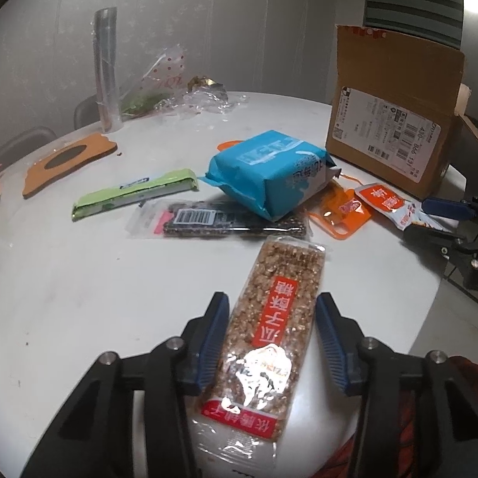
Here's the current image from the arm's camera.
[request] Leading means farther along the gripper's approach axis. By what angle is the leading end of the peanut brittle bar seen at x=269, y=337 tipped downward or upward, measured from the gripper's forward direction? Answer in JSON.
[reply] {"direction": "up", "degrees": 29}
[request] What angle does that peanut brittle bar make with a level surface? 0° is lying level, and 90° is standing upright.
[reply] 2 deg
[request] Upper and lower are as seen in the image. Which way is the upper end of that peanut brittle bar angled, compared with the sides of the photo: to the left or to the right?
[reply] Right
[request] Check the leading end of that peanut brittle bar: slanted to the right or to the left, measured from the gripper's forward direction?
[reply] Right
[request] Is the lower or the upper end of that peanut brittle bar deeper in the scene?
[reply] The upper end
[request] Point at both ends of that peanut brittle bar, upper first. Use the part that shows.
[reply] x=293, y=238 and x=242, y=433
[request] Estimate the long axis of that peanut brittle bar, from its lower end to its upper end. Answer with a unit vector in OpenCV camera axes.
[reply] (0.32, -0.69, 0.65)
